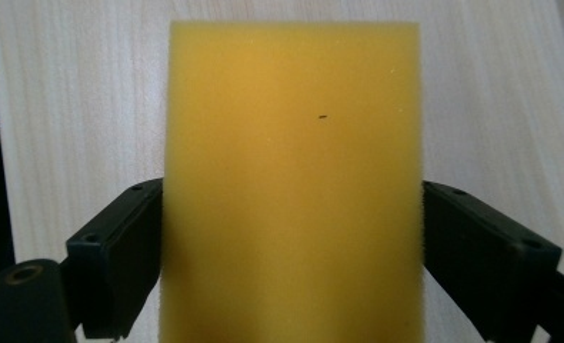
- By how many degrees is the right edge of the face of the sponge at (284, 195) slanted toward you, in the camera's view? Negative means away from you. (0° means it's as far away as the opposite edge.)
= -3
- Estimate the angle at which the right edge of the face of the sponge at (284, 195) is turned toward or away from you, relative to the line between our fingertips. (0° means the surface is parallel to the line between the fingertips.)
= 1 deg toward me.
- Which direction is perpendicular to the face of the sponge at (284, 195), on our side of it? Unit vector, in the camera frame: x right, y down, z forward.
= [0.05, -0.05, -1.00]
